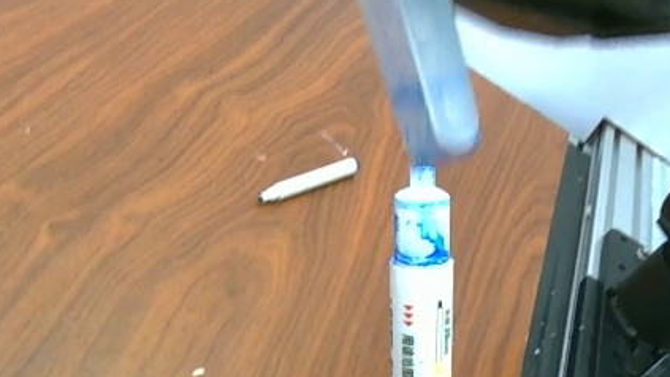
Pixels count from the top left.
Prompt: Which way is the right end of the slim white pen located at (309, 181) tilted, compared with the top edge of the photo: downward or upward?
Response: Up

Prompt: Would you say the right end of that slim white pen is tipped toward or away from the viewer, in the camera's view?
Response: Away

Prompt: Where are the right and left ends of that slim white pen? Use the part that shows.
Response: (358, 164) and (259, 199)

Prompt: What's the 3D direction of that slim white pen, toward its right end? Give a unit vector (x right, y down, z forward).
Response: [0.69, -0.27, 0.67]

